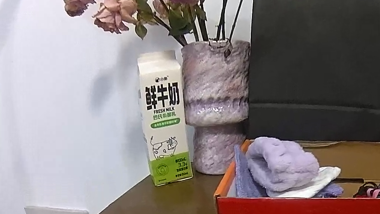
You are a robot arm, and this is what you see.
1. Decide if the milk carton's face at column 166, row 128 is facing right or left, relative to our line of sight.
right
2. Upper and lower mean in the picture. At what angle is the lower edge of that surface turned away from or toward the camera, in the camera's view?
6° away
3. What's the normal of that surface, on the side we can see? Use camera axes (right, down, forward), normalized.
x=0.23, y=0.03, z=-0.97
